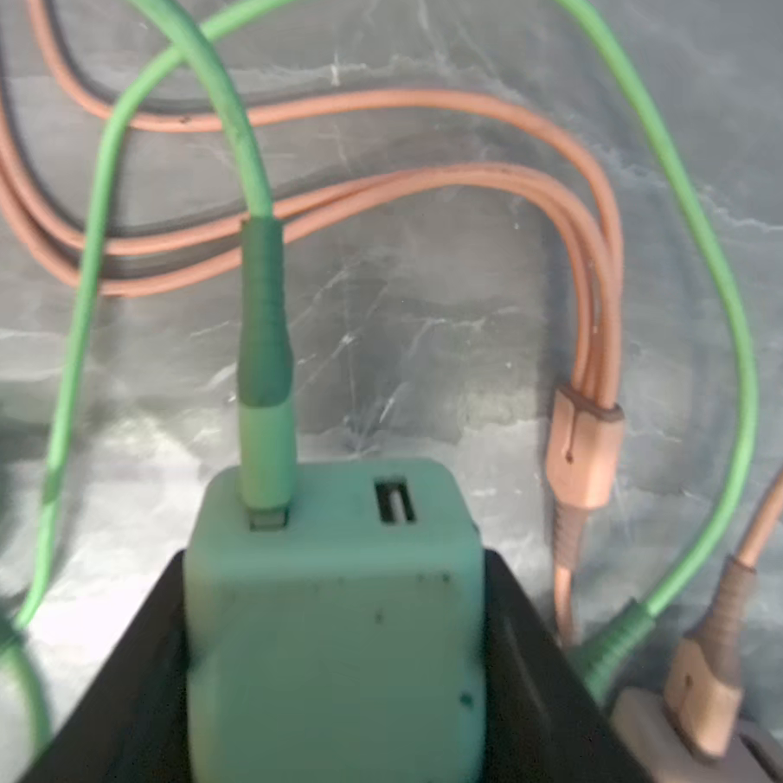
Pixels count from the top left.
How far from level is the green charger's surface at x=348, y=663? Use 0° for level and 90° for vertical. 3°
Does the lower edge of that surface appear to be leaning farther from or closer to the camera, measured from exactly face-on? farther
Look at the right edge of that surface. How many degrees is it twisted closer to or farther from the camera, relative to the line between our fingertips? farther by 2°
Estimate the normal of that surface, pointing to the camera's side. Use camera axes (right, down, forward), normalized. x=0.13, y=0.32, z=-0.94
